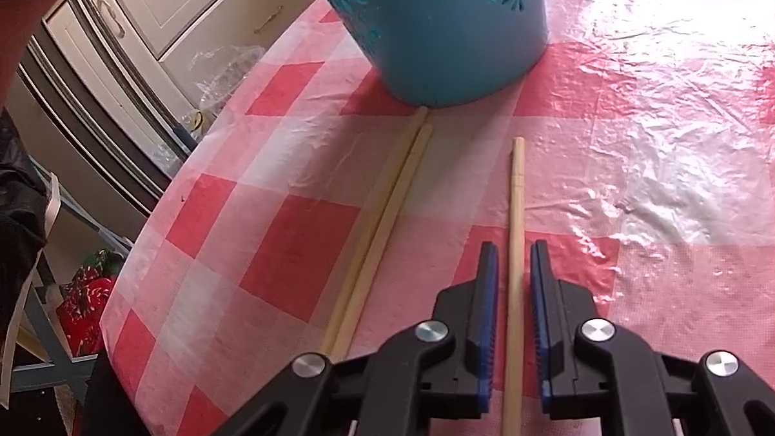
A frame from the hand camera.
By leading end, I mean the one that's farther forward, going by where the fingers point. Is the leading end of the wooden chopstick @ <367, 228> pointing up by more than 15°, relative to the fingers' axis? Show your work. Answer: Ends: upper <420, 105>; lower <323, 354>
Axis, lower to upper (right, down, forward): (0.34, -0.85, 0.41)
Fingers: (0.30, -0.40, 0.87)
Result: yes
